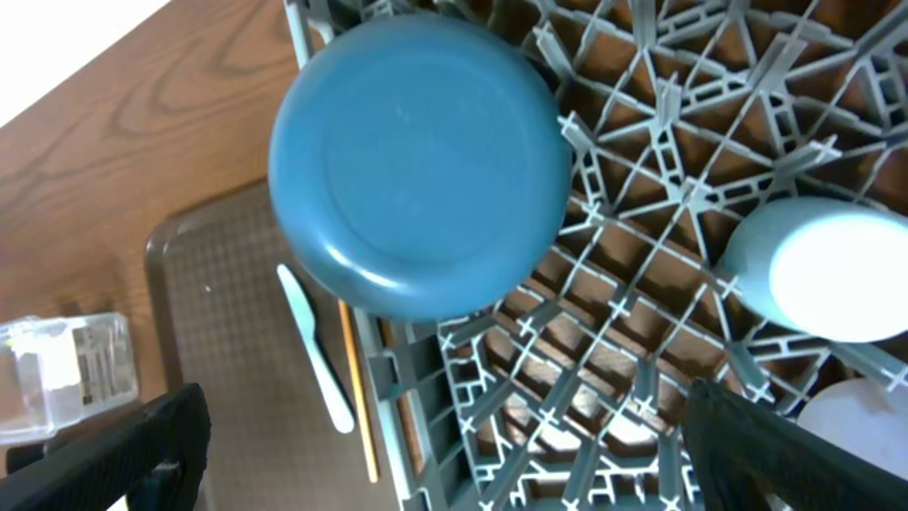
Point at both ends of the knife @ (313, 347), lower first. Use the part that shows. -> (346, 433) and (282, 263)
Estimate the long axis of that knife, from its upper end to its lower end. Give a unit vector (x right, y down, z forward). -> (0.40, 0.91, -0.14)
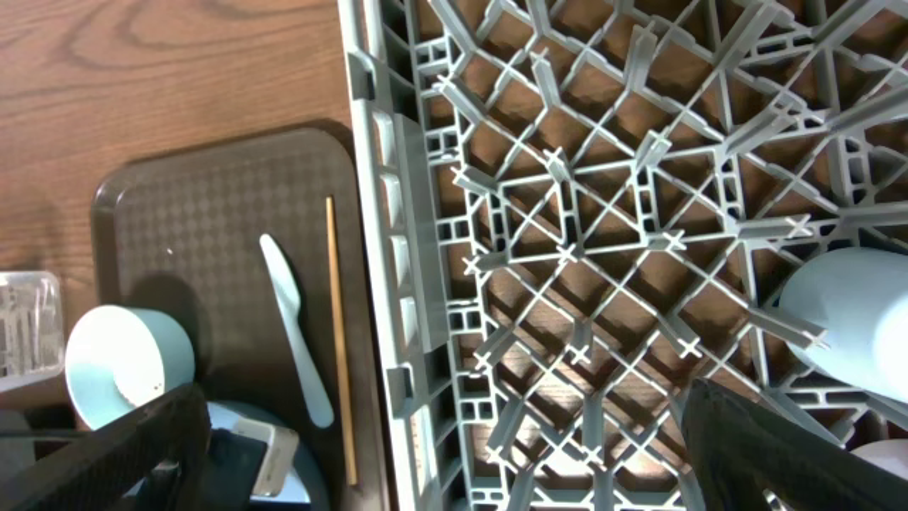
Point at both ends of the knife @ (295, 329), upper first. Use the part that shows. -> (268, 233) and (322, 428)
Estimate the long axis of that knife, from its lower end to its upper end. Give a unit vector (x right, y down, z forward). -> (-0.29, -0.96, 0.06)
